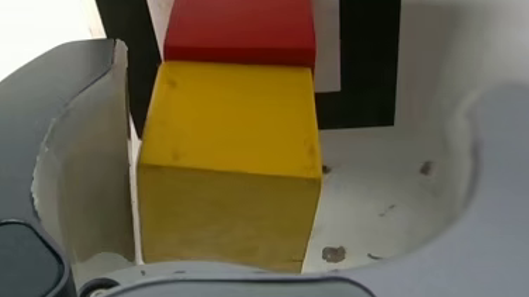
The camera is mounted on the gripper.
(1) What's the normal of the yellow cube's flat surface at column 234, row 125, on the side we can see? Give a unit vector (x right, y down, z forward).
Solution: x=0.07, y=-0.68, z=-0.73
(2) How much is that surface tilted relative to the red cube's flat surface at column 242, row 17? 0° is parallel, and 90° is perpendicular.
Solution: 2 degrees
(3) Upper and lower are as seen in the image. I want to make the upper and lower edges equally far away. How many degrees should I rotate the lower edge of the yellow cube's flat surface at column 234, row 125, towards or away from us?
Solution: turn it away from us by 45 degrees
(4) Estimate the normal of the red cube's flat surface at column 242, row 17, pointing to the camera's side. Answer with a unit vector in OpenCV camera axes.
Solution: x=0.05, y=-0.70, z=-0.71
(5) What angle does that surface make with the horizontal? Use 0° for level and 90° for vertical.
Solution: 88 degrees
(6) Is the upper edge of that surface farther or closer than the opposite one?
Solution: farther
